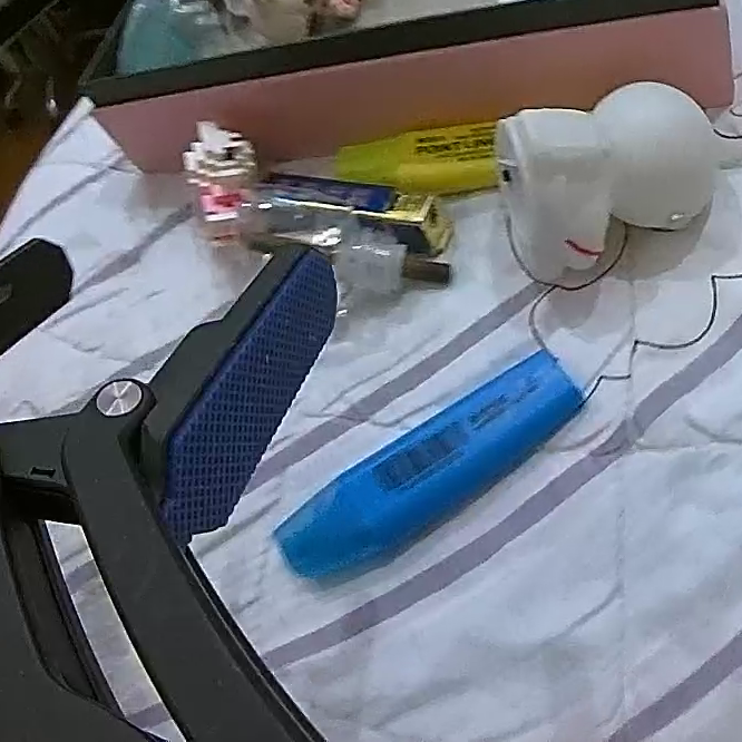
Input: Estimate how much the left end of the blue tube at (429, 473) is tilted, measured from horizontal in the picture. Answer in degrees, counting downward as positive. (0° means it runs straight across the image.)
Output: 34
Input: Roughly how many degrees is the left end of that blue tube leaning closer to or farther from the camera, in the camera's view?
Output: Farther by 6°.
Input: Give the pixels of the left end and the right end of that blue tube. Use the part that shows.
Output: (288, 563) and (566, 373)
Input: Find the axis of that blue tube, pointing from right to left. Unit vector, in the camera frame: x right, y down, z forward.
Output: [-0.82, 0.57, 0.08]
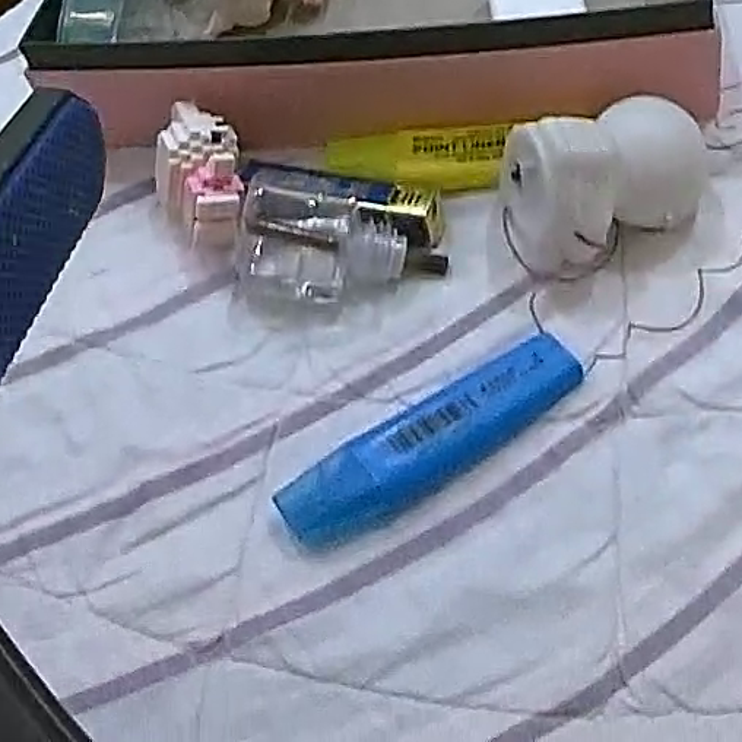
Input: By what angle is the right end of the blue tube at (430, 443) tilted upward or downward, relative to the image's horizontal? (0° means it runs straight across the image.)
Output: Up by 33°.
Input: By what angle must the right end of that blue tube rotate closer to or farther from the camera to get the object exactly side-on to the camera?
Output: Turn it closer to the camera by 9°.
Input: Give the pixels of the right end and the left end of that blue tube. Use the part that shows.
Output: (567, 348) and (287, 528)
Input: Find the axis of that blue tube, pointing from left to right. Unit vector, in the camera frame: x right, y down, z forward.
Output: [0.83, -0.54, 0.14]
